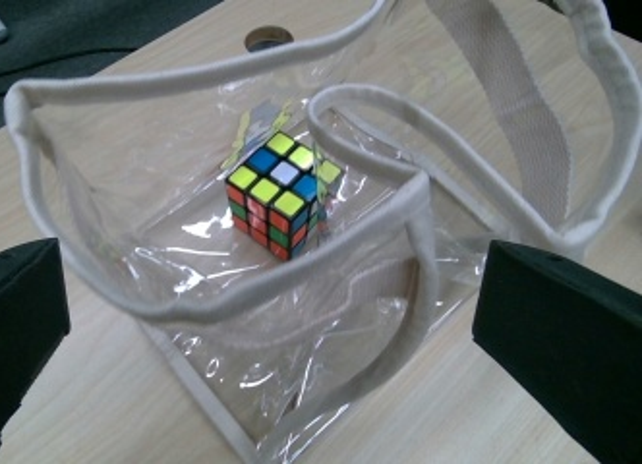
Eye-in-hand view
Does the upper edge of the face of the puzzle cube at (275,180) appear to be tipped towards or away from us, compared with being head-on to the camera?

away from us

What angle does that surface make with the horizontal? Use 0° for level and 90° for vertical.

3 deg

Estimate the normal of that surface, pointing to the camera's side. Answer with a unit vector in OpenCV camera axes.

[0.10, -0.43, -0.90]

